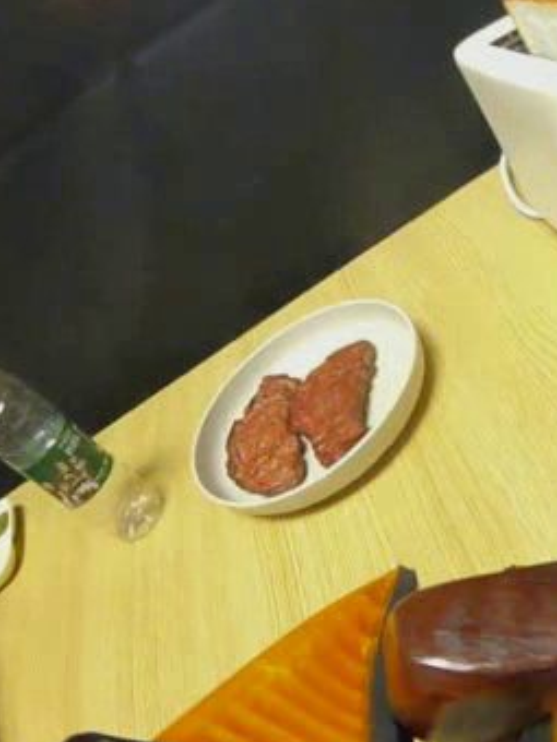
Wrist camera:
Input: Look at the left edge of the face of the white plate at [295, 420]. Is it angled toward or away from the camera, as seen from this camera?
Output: Away.
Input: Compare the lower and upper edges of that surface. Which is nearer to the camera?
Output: Lower.
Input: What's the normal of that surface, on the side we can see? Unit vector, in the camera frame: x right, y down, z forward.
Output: [-0.62, -0.64, -0.45]
